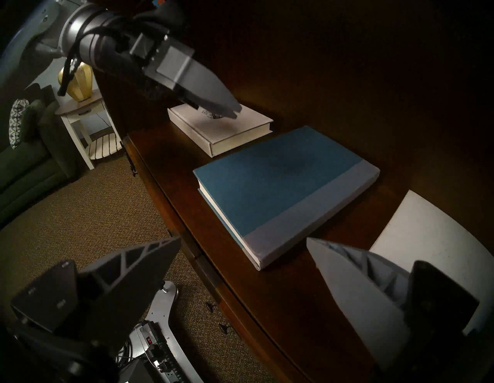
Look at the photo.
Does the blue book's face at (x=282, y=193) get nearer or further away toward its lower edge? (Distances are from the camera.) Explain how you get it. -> Normal (right, down, forward): [-0.03, -0.68, -0.73]
Result: nearer
